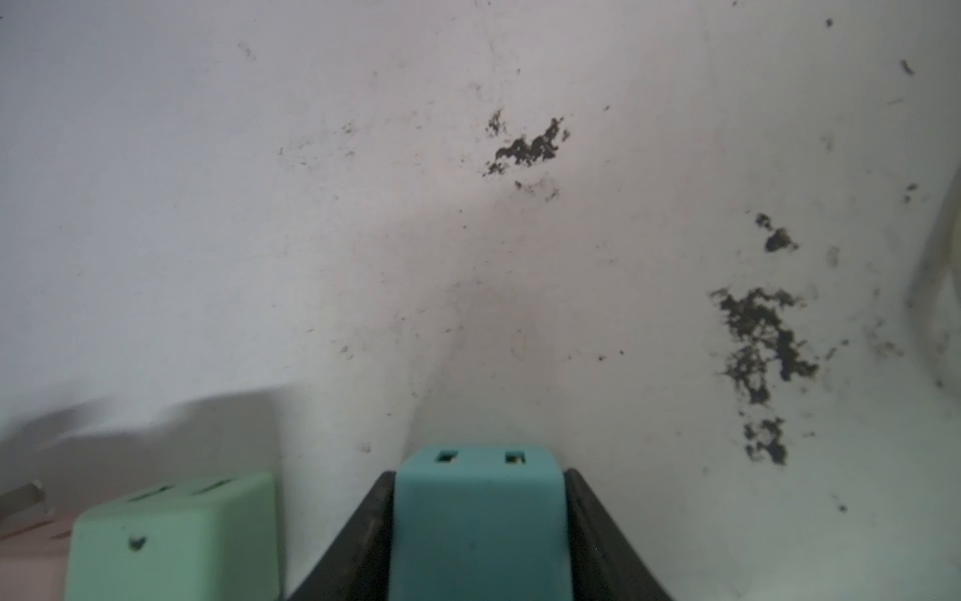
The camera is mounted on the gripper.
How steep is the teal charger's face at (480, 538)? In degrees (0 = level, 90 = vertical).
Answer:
6°.
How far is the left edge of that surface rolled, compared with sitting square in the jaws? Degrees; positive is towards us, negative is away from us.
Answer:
-1
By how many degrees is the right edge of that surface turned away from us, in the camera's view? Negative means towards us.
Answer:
-1
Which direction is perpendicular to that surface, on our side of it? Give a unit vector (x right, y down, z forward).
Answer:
x=-0.01, y=-0.22, z=-0.98
